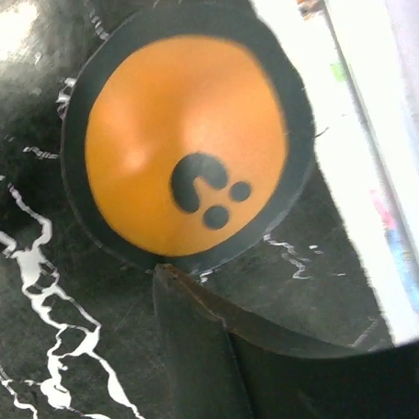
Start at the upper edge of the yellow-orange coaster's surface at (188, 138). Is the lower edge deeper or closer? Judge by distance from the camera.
deeper
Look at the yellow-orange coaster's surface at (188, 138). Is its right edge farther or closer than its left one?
farther
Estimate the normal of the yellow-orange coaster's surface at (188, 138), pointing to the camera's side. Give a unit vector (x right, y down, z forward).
(0.28, 0.43, -0.86)
